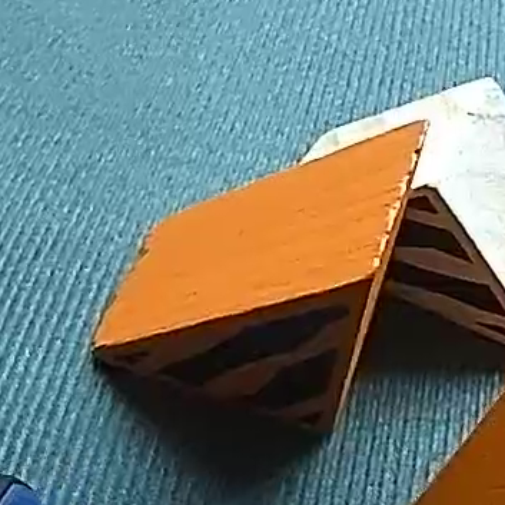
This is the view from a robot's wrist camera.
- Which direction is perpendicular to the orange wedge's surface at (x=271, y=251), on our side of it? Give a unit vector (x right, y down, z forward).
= x=-0.63, y=-0.64, z=-0.44
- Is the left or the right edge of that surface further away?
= The left edge
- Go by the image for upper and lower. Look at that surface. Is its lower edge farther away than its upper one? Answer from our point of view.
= No
